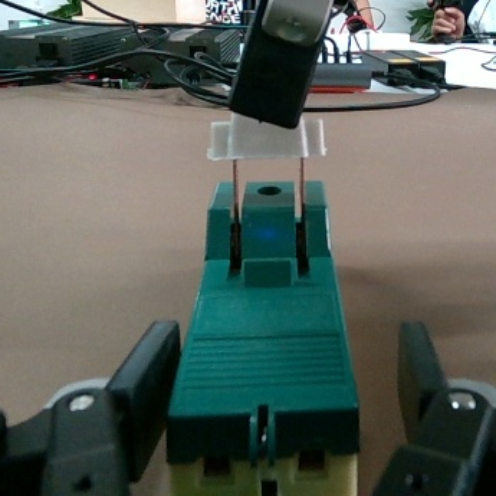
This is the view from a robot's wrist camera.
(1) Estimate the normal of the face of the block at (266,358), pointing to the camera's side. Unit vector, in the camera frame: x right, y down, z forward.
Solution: [-0.05, -0.88, -0.47]
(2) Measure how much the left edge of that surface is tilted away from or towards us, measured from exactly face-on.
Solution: 4 degrees away
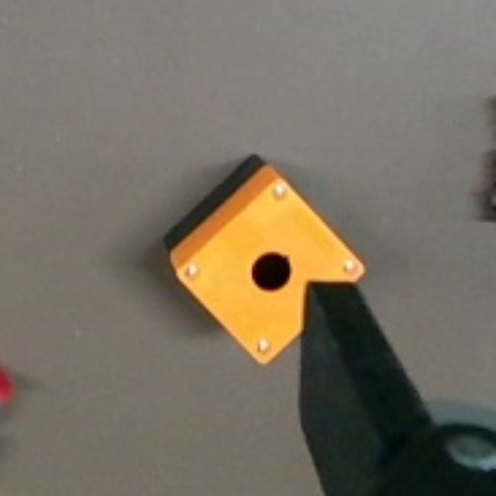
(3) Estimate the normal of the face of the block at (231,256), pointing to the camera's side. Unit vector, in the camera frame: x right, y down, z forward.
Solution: [0.20, 0.28, -0.94]
